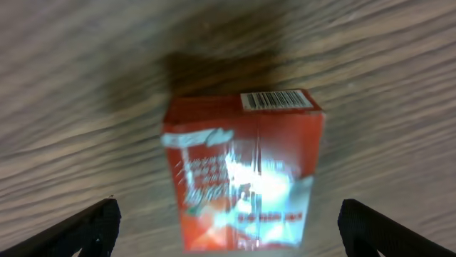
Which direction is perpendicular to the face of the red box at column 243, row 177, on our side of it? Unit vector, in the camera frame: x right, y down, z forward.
x=0.06, y=0.43, z=-0.90
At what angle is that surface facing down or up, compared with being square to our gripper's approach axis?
Down by 1°
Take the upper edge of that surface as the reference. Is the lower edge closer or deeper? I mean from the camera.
Deeper
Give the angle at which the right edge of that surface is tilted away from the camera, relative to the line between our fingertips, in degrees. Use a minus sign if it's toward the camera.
3
